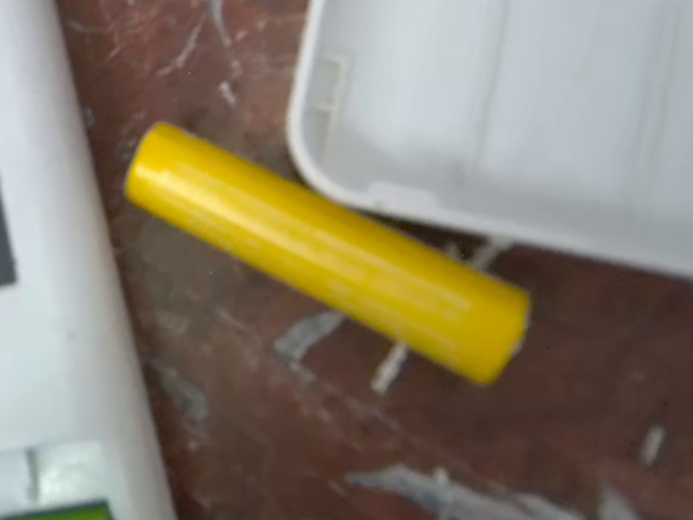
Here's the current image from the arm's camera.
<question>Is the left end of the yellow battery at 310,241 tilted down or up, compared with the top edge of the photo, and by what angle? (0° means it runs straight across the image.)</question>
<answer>Up by 28 degrees.</answer>
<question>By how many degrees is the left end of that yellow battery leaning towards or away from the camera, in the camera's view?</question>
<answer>0 degrees.</answer>
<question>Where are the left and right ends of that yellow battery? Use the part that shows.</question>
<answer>138,150 and 515,351</answer>
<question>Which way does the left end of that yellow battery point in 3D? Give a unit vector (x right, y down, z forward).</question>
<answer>[-0.89, -0.46, -0.03]</answer>
